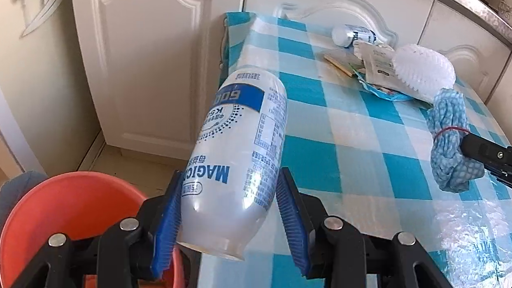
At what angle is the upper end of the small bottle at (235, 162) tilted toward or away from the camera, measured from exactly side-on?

away from the camera by 27°

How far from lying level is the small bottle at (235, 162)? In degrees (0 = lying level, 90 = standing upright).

14°

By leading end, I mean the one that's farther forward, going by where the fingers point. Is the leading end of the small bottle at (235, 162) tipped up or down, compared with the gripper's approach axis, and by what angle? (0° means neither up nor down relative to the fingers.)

up by 40°

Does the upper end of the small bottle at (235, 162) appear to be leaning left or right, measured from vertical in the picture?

right

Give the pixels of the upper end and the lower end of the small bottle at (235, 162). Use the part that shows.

(256, 68) and (213, 255)

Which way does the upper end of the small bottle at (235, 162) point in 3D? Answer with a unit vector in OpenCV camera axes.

[0.16, -0.87, 0.48]

